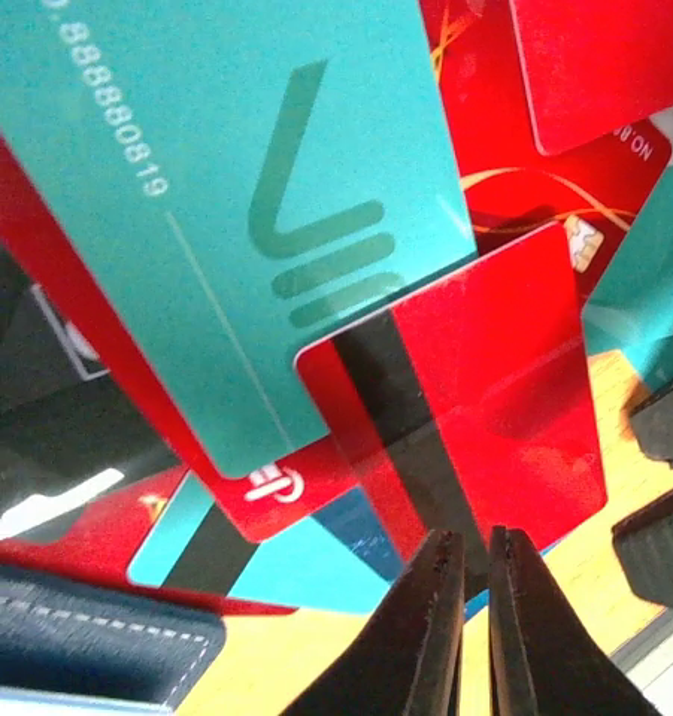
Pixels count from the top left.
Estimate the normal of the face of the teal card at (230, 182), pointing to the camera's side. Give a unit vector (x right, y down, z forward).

(0.29, 0.41, -0.87)

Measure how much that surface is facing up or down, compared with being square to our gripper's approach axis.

down by 1 degree

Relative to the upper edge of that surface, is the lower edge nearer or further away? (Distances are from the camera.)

further away

